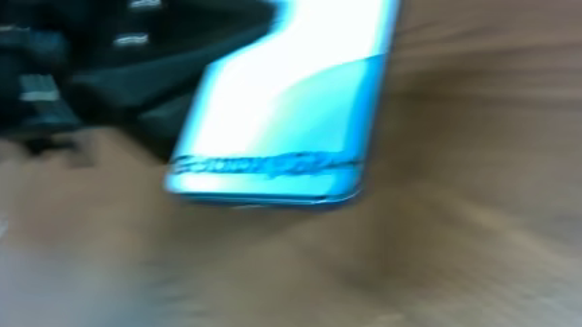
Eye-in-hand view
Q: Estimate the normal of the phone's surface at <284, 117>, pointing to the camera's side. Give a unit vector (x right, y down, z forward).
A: [-0.44, -0.47, -0.76]
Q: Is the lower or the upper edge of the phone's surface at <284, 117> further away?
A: The upper edge.
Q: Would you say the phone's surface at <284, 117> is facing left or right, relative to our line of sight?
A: Left.
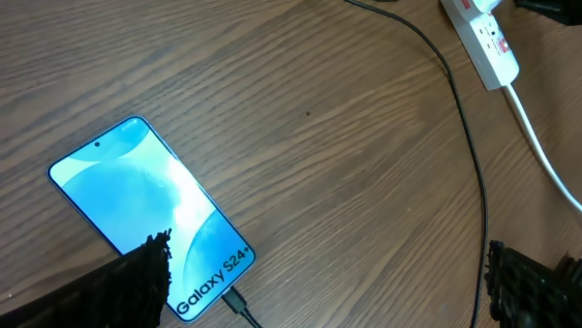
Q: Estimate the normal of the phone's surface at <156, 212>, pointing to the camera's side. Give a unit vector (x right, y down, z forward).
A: [0.33, -0.08, -0.94]
